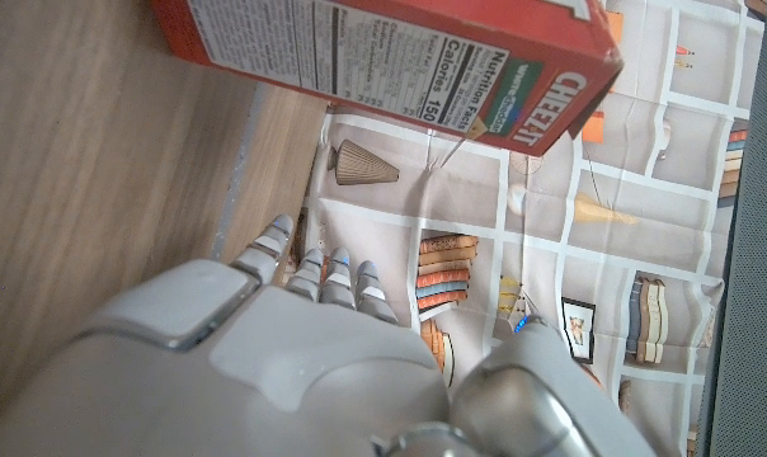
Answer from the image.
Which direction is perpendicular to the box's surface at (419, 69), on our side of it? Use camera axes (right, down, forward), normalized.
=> x=-0.16, y=0.84, z=-0.51
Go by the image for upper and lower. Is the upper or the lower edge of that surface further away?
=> lower
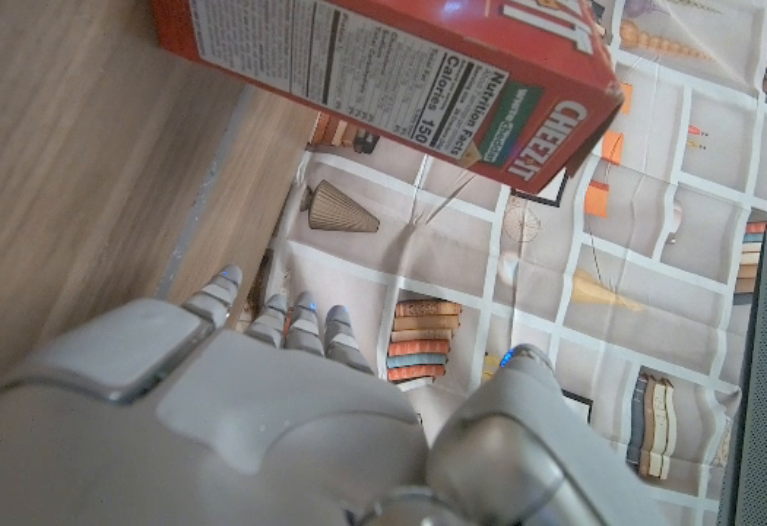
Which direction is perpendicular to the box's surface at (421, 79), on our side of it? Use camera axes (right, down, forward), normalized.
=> x=-0.20, y=0.77, z=-0.61
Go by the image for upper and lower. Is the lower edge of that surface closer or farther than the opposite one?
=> farther
